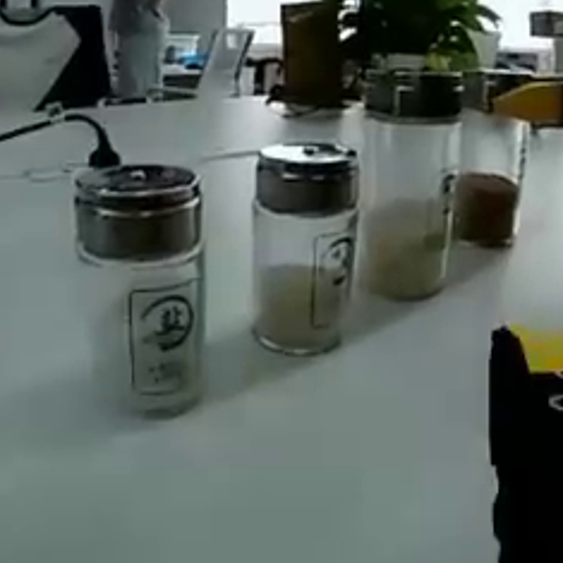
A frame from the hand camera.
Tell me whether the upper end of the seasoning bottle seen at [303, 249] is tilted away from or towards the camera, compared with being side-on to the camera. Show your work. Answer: Ends: upper [307, 143]; lower [296, 354]
Axis, lower to upper (right, down, forward): x=0.04, y=-0.92, z=-0.38
Result: Towards
